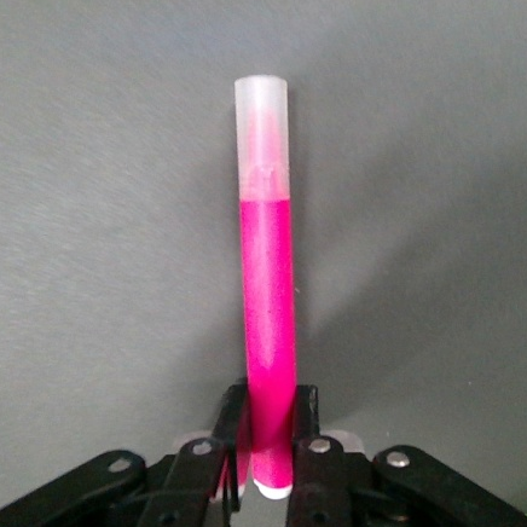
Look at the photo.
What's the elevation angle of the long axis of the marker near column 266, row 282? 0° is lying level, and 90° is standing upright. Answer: 2°
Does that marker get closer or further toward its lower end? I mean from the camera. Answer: further
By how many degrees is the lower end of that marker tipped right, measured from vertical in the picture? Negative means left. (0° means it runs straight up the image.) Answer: 3
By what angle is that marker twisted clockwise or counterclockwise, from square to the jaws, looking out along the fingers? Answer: counterclockwise by 1°
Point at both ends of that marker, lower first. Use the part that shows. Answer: column 276, row 497 and column 257, row 76
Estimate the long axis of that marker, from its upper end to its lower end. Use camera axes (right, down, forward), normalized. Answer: (0.04, 0.99, 0.12)
